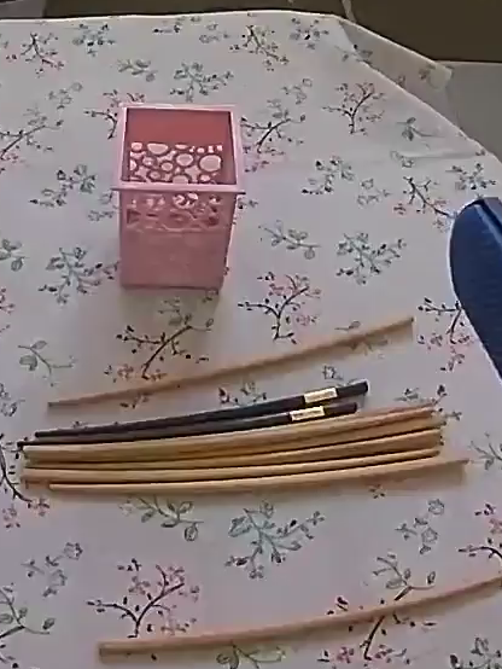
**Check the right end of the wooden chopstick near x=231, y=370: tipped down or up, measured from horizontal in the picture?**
Up.

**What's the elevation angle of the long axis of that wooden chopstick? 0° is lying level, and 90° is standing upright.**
1 degree.

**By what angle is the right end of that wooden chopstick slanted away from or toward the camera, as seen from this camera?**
Away by 14 degrees.

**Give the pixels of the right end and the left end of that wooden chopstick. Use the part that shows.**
x=413, y=319 and x=46, y=405

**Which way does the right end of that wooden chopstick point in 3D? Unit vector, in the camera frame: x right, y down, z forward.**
[0.94, -0.22, 0.26]

